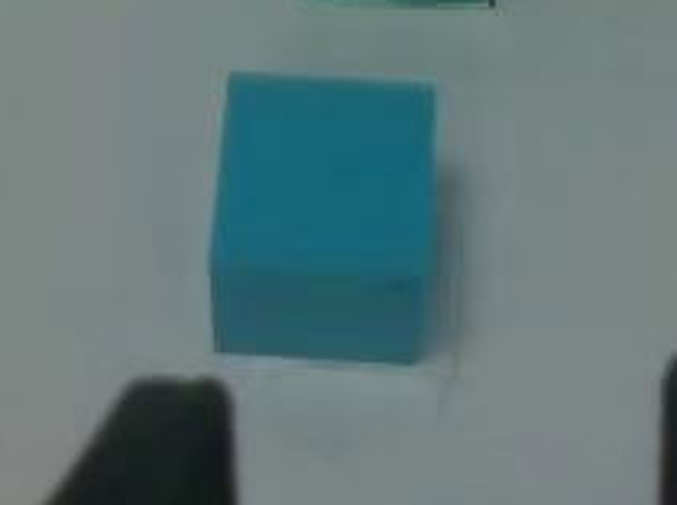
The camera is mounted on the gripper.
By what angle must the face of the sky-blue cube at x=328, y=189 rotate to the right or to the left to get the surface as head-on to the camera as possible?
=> turn it left by 4 deg
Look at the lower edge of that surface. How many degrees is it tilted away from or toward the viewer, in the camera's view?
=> toward by 28 deg
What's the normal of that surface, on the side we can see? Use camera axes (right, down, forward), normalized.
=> x=0.06, y=-0.45, z=-0.89
